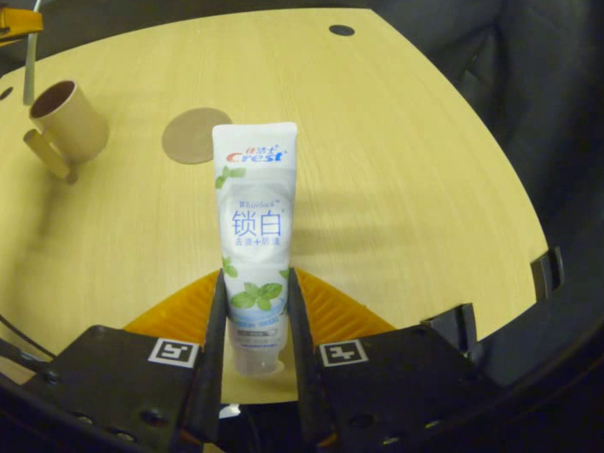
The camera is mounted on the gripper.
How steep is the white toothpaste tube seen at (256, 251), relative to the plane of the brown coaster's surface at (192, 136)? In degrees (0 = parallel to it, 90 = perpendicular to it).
38°
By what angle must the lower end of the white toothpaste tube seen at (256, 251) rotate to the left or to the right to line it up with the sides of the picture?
turn it left by 2°
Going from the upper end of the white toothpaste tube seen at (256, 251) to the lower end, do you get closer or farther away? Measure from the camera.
farther away
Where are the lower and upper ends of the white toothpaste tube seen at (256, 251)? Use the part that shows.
(262, 375) and (252, 123)
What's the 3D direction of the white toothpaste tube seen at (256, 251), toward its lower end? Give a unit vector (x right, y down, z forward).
[-0.01, 0.94, 0.34]
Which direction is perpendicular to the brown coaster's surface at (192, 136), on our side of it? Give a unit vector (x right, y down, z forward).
[0.09, -0.31, -0.95]
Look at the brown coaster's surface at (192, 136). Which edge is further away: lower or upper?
upper
